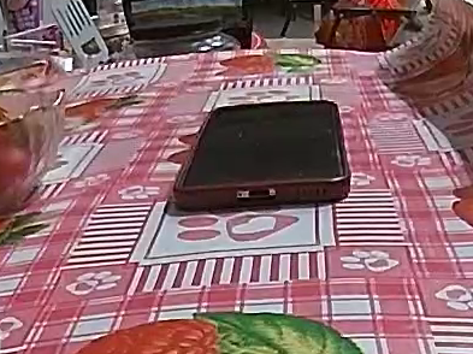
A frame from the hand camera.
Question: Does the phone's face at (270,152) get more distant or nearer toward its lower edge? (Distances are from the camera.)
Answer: Nearer

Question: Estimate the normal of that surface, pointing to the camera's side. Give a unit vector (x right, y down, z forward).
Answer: [-0.08, -0.94, -0.33]

